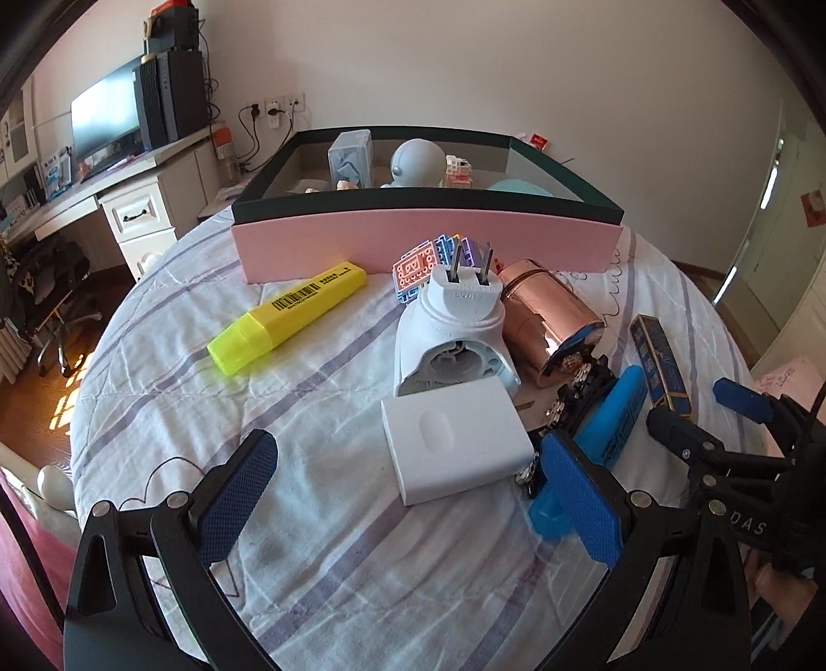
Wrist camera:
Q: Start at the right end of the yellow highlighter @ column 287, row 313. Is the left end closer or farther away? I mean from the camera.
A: Closer.
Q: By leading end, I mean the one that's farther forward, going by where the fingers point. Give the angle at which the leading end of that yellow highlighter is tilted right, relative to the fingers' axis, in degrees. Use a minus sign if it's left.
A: 42
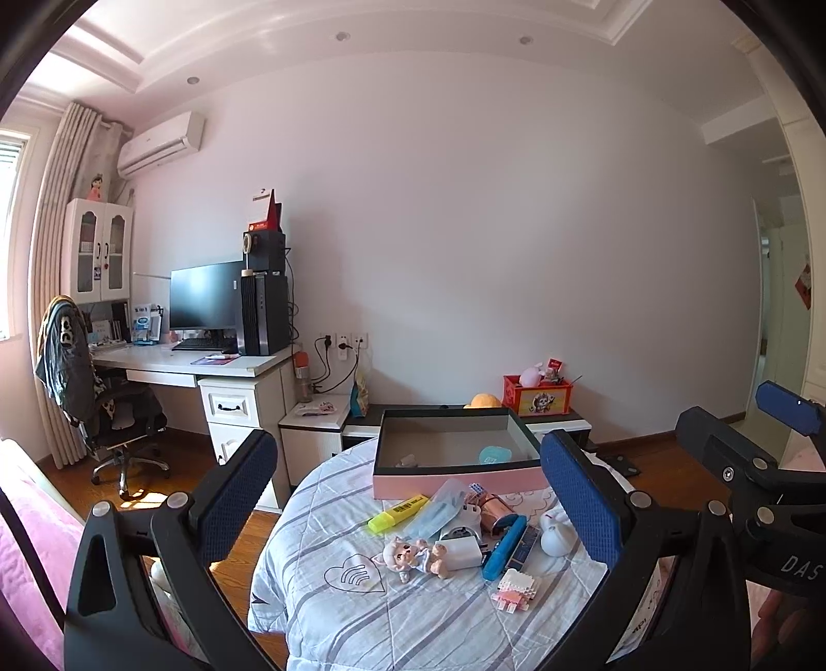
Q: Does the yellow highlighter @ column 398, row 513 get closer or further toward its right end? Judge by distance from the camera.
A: Further.
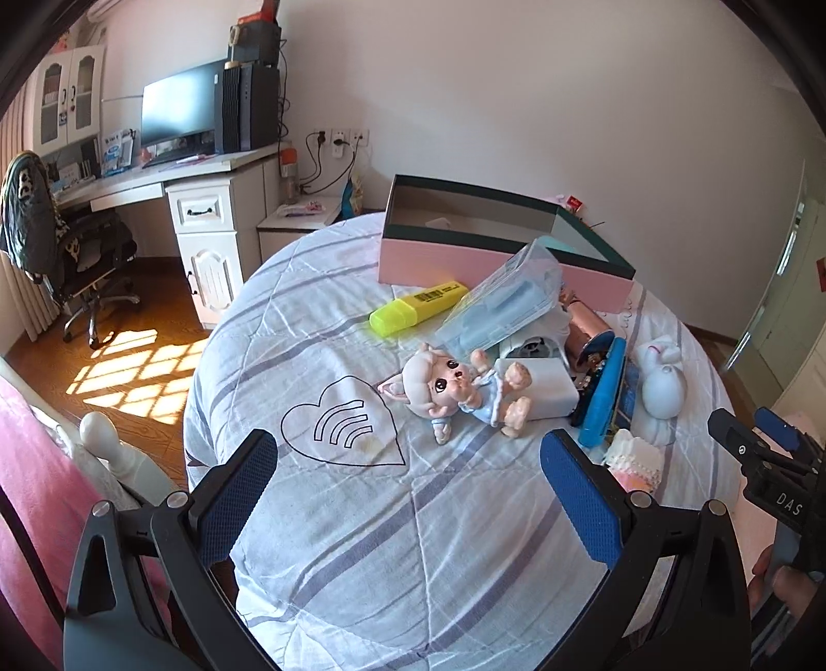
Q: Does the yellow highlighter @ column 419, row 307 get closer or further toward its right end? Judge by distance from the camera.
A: Further.
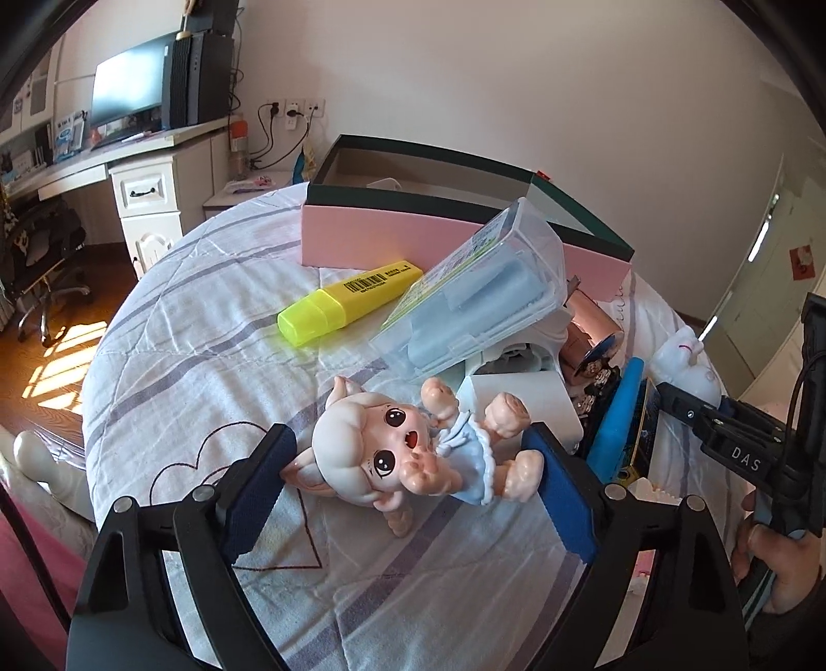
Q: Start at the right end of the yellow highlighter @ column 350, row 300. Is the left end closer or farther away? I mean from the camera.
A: Closer.
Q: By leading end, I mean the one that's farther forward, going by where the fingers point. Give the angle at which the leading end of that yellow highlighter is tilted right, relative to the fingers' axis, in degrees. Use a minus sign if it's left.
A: 41
